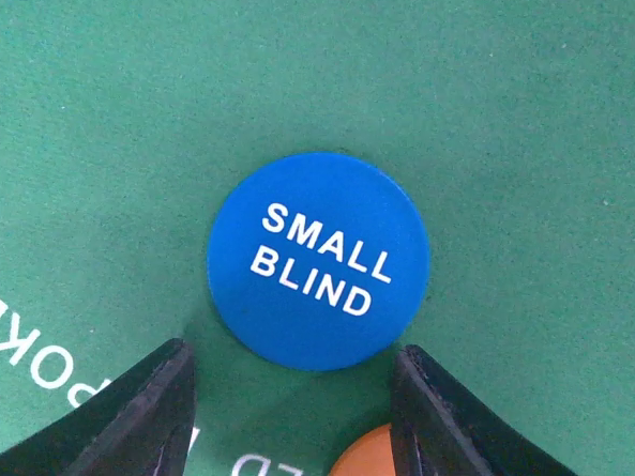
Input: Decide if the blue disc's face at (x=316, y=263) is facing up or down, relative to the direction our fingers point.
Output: Up.
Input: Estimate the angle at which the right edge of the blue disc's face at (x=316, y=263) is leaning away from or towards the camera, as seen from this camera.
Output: Away from the camera by 3 degrees.
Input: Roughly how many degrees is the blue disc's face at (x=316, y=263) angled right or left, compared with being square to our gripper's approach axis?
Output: Right by 1 degree.
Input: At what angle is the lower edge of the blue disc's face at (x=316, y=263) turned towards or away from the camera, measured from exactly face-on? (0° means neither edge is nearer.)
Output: Away from the camera by 9 degrees.
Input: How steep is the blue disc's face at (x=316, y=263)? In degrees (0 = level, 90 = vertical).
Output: 1 degree.
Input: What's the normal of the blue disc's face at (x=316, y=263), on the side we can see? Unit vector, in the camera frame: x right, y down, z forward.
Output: (0.05, 0.09, -0.99)
